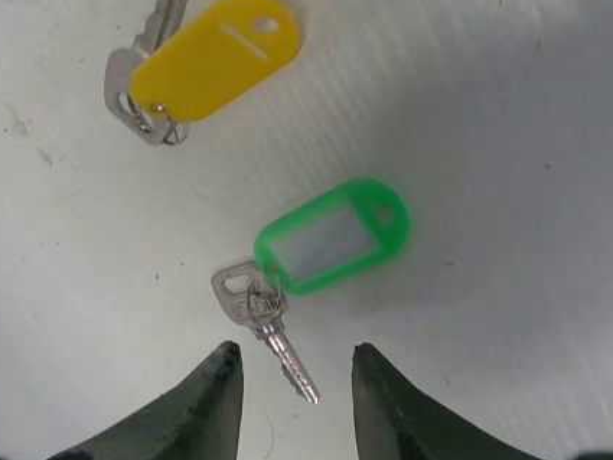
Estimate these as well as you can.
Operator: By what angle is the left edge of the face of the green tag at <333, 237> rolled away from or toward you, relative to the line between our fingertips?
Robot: 28 degrees away
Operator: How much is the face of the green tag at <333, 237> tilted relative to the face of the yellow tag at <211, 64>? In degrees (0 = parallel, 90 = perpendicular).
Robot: 36 degrees
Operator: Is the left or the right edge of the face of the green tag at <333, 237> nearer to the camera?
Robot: Right
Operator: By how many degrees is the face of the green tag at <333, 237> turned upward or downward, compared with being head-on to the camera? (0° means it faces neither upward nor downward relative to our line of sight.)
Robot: 28 degrees down
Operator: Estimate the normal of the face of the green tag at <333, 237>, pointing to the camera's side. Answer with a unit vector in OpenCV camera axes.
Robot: x=-0.47, y=0.42, z=-0.78
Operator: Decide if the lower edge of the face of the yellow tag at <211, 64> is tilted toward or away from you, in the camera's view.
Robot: Away
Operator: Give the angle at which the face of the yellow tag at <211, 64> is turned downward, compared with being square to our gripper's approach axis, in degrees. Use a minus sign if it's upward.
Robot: 12
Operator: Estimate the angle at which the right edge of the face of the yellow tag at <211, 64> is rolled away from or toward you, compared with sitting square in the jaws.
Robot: 4 degrees toward
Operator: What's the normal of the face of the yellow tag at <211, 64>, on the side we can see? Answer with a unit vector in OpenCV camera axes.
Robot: x=-0.07, y=0.83, z=-0.55
